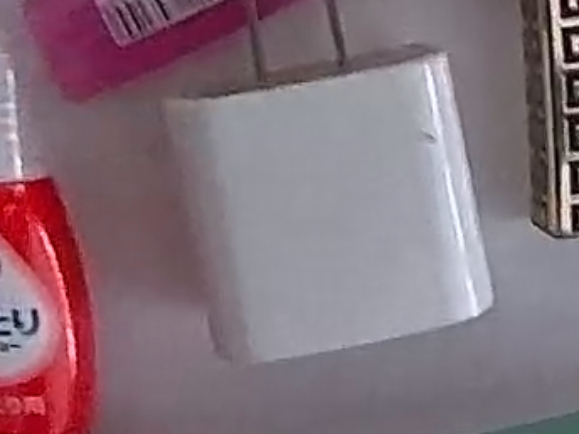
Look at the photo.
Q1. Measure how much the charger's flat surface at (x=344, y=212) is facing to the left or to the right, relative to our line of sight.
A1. 8 degrees right

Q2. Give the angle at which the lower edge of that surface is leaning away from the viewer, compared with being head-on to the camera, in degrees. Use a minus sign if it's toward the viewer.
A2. 14

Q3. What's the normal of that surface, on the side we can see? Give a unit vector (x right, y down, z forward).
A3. x=0.08, y=0.24, z=-0.97

